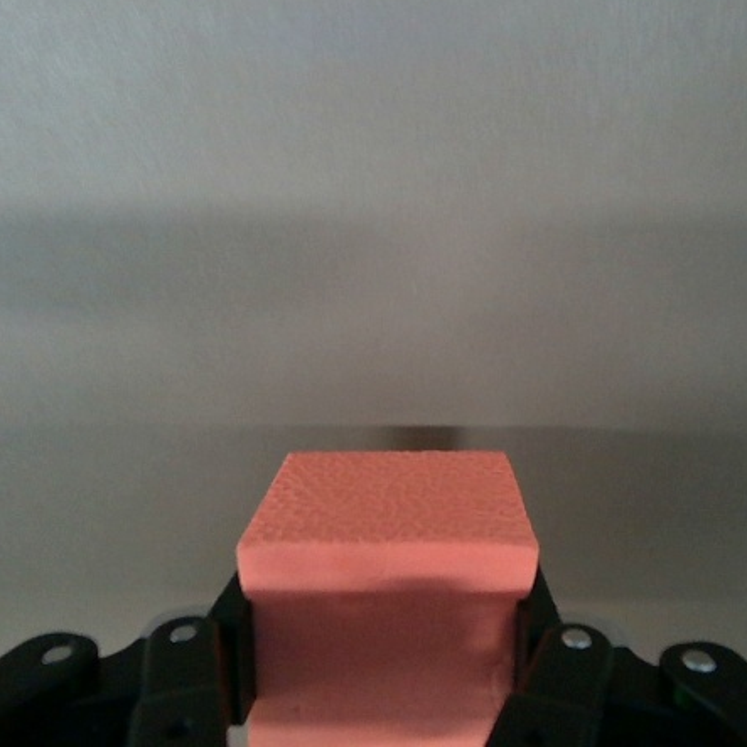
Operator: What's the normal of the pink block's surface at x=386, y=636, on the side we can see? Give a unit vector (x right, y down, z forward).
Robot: (-0.03, 0.26, -0.96)
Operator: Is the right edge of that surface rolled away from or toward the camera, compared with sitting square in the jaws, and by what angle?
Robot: away by 3 degrees
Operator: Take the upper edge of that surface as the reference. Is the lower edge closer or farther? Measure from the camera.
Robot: farther
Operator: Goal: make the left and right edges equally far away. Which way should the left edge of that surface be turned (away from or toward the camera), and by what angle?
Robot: 0 degrees
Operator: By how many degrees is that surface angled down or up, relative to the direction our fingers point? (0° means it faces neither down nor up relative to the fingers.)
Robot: down by 8 degrees
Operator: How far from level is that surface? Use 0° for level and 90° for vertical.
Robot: 6 degrees
